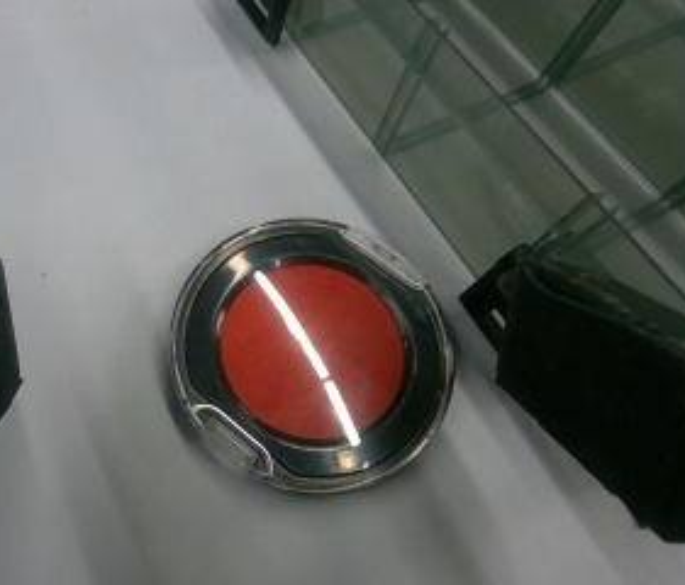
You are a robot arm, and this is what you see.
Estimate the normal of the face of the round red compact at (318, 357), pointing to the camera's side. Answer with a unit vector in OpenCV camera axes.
x=0.25, y=-0.38, z=-0.89

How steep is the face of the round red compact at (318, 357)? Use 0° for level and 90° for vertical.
2 degrees

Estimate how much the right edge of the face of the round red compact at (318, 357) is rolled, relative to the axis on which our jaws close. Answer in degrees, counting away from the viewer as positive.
2

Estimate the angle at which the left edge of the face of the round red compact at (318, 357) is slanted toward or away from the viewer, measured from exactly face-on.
13 degrees toward the viewer

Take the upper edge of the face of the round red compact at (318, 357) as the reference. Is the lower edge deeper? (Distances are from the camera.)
Nope

